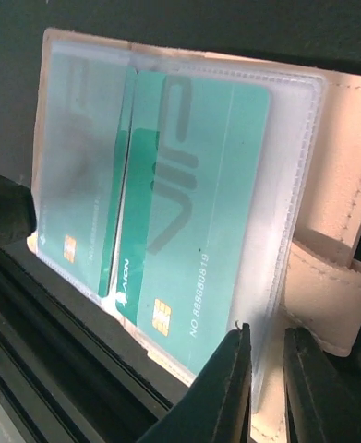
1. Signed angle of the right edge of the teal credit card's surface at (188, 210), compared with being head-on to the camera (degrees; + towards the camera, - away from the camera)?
46
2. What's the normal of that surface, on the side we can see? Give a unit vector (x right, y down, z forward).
(-0.73, 0.10, -0.68)
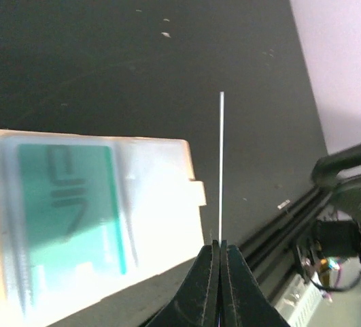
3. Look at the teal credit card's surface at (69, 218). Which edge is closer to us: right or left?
the left edge
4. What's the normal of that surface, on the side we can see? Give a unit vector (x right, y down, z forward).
(0.69, -0.16, -0.70)
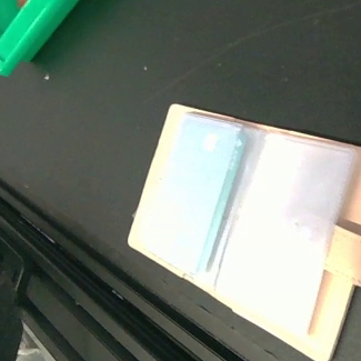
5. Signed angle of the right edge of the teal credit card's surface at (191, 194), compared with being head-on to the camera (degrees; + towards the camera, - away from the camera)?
44
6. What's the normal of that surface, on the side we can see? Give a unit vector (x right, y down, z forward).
(-0.70, -0.17, -0.69)
